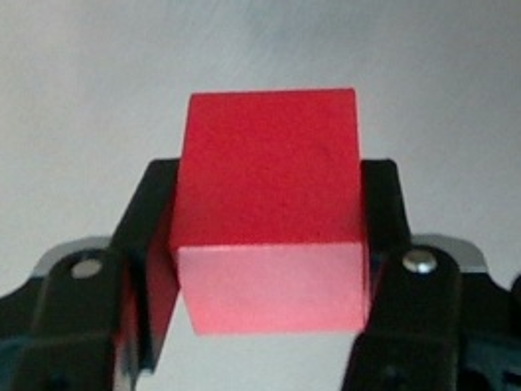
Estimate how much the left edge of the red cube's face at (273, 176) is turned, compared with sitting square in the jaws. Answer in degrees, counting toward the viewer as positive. -2
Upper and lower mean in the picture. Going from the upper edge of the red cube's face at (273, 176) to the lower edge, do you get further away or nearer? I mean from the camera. nearer
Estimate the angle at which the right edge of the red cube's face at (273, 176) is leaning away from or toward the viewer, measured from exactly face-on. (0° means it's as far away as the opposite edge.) 7° toward the viewer
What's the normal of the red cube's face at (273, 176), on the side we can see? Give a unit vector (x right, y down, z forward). (-0.10, -0.57, -0.81)
